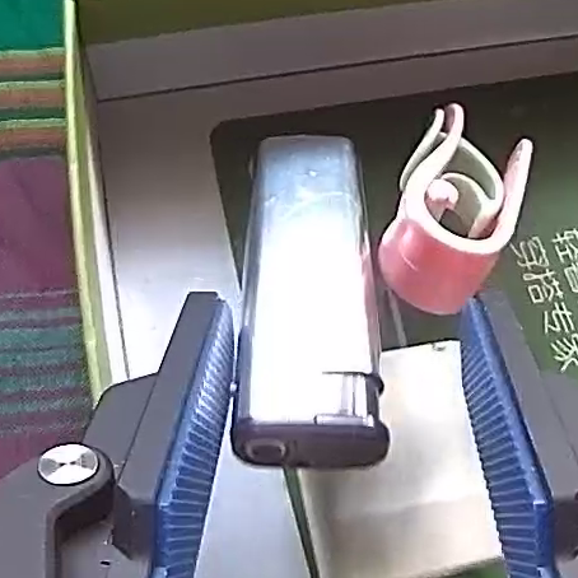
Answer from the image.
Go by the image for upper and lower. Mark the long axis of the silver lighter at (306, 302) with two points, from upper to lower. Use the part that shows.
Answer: (308, 136) and (305, 468)
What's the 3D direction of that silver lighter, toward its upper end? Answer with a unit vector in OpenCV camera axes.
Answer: [0.03, -0.71, 0.70]
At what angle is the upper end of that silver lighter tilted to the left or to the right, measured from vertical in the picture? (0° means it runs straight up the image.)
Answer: 1° to the right
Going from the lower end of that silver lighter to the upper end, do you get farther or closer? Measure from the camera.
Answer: farther
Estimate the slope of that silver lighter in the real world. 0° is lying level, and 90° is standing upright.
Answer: 19°
